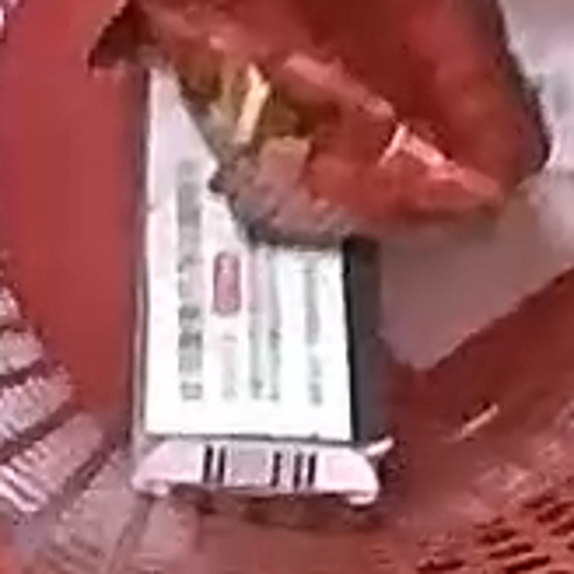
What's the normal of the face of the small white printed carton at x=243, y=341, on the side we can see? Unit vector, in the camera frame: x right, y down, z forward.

(0.03, -0.43, -0.90)

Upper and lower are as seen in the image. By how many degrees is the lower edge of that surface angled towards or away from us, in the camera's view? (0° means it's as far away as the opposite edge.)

Towards us by 24°

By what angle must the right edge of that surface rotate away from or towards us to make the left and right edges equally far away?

Turn it towards us by 1°

